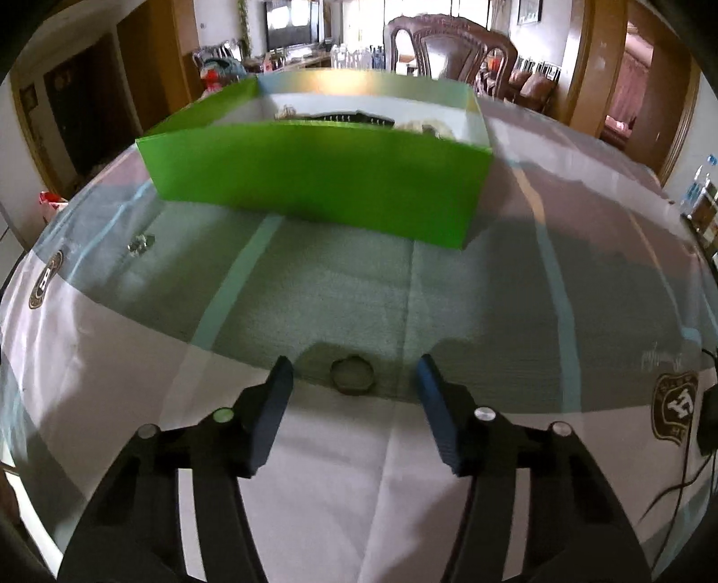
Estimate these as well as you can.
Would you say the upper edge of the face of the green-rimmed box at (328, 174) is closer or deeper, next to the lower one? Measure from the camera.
closer
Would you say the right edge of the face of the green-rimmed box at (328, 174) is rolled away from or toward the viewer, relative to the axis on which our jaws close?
toward the viewer
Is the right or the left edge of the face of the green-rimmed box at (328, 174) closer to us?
the right edge
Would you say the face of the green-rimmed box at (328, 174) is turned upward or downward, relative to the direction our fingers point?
downward
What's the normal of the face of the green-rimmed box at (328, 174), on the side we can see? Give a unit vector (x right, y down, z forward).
[-0.29, 0.81, -0.52]
